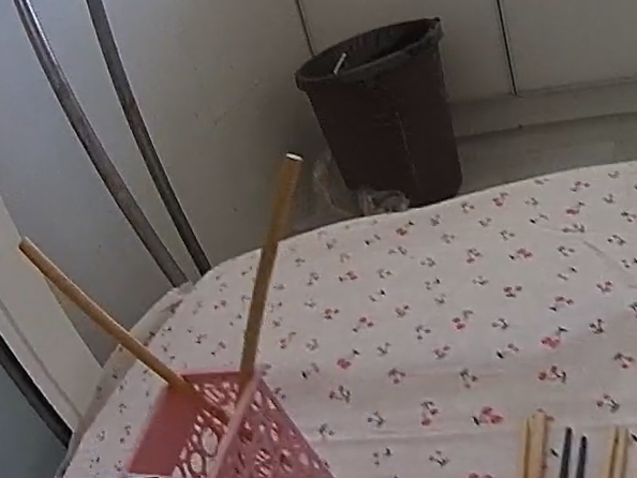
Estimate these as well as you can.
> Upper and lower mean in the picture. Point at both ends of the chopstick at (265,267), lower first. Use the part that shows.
(244,382) and (295,154)
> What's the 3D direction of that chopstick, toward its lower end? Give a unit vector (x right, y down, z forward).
(-0.25, 0.94, 0.25)
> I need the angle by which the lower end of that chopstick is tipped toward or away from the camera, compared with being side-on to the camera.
away from the camera by 18°
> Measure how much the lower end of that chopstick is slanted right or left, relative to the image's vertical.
left by 13°
